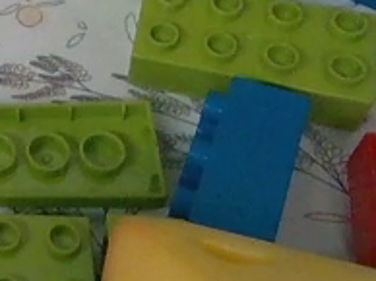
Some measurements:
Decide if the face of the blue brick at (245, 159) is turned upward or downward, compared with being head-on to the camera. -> up
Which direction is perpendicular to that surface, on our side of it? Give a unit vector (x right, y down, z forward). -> (0.13, -0.43, -0.89)
